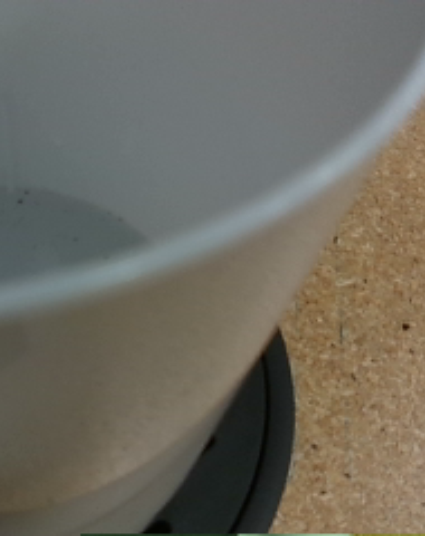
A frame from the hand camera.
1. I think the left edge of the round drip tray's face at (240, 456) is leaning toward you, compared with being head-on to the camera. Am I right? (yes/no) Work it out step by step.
Normal (right, down, forward): [0.21, -0.58, -0.79]
Result: Yes
